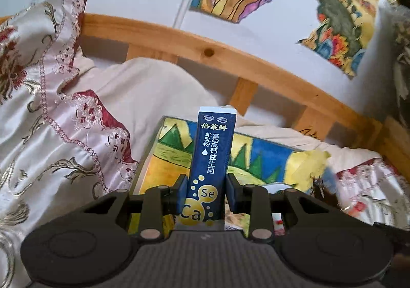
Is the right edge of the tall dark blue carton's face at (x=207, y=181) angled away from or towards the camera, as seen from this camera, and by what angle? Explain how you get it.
Normal (right, down, forward): (-0.01, -0.23, -0.97)
Result: 0 deg
